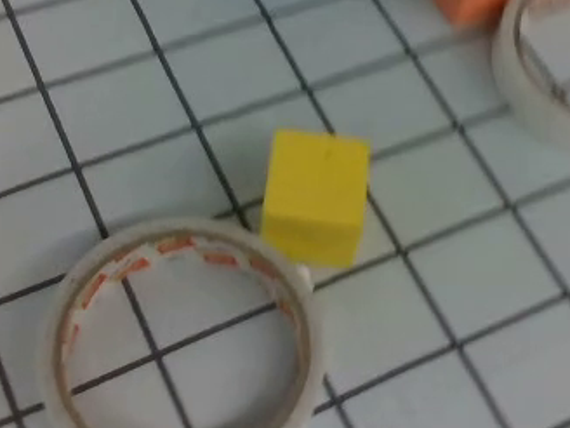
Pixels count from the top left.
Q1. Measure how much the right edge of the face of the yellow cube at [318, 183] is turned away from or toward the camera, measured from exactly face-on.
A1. 5 degrees away from the camera

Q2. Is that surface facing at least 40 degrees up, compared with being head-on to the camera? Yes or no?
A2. no

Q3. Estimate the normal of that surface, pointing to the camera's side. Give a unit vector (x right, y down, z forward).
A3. x=0.06, y=-0.47, z=-0.88

